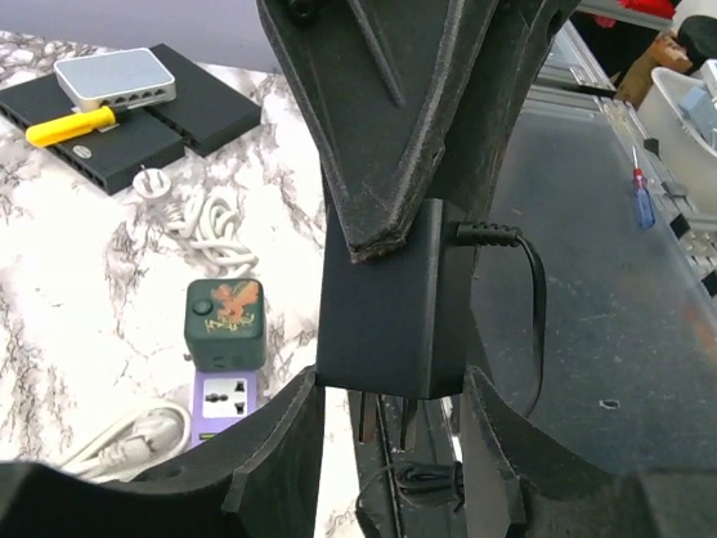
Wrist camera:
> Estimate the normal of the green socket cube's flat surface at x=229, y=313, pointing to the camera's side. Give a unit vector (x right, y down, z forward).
(0.13, -0.57, -0.81)
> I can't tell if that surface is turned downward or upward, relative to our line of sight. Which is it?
Upward.
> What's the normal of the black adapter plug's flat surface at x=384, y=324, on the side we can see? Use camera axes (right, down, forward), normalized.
(-0.44, -0.23, -0.87)
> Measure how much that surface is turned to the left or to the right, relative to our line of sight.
To the left by 23°.
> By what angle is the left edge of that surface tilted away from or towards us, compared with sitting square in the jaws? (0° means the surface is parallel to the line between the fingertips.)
Away from us by 20°.
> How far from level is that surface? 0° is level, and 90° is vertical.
44°.
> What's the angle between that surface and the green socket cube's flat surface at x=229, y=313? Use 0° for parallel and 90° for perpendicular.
39°.
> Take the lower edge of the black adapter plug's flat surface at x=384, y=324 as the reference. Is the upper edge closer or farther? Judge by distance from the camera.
Farther.
